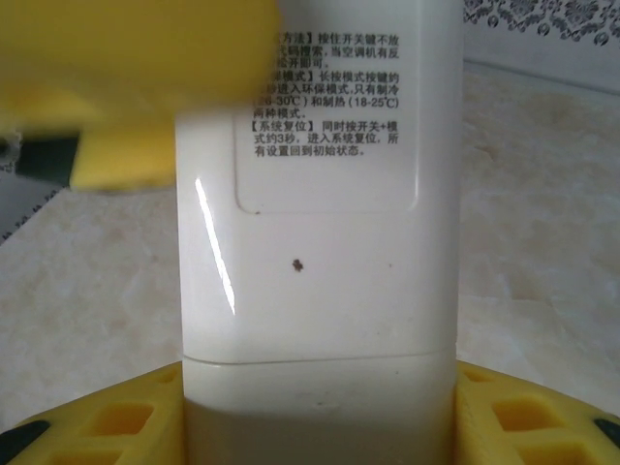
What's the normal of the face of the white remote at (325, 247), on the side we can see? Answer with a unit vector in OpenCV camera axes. (0.07, 0.04, -1.00)
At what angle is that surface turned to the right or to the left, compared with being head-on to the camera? 6° right.
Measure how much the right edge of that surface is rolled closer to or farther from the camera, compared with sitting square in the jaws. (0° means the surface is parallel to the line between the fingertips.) 4° farther.
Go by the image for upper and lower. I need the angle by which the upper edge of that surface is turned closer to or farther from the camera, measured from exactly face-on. 5° closer.
